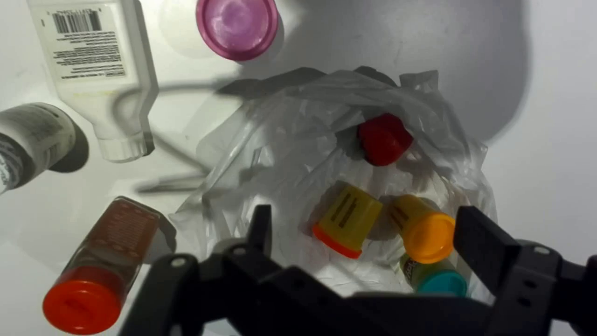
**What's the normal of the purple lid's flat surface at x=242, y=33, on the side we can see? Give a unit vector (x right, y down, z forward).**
[0.22, 0.37, -0.90]

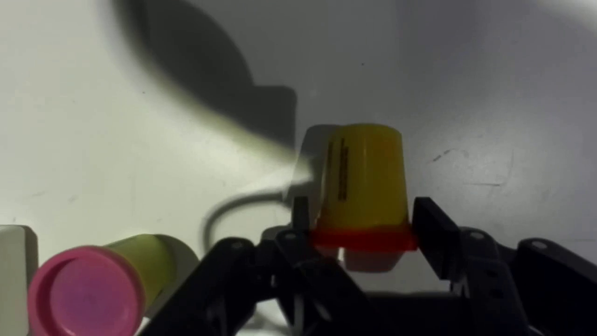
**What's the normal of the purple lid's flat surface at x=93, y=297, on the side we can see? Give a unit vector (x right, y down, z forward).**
[-0.04, -0.06, -1.00]

